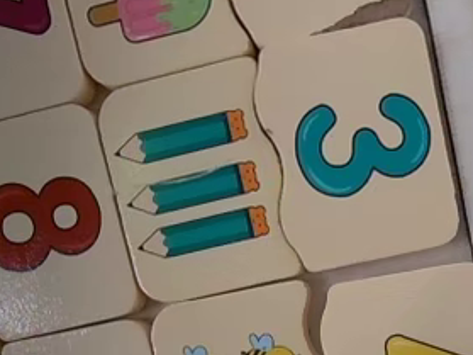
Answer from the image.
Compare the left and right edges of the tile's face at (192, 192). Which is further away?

The left edge.

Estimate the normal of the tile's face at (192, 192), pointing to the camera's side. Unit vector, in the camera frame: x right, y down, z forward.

(-0.24, -0.14, -0.96)

